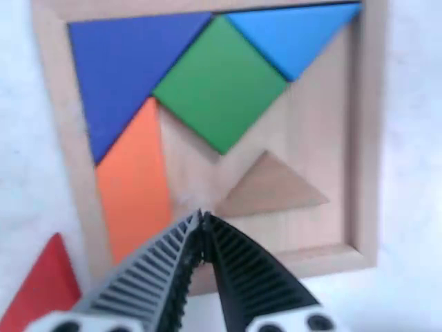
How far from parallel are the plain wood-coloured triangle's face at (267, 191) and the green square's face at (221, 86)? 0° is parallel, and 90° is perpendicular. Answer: 1°
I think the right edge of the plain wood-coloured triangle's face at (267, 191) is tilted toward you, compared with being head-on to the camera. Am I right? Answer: nope
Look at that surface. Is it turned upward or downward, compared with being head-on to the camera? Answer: down
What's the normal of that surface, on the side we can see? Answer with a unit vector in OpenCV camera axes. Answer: x=0.08, y=0.23, z=-0.97
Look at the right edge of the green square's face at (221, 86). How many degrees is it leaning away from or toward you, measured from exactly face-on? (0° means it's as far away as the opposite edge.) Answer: away by 4°
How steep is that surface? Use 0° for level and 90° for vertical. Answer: 0°
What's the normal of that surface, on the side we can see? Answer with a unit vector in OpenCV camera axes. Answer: x=0.08, y=0.21, z=-0.97
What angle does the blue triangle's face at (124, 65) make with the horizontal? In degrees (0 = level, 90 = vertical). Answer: 4°
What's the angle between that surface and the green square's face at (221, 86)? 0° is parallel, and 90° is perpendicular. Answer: 4°
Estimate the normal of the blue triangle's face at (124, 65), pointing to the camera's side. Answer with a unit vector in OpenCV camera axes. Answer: x=0.01, y=0.19, z=-0.98
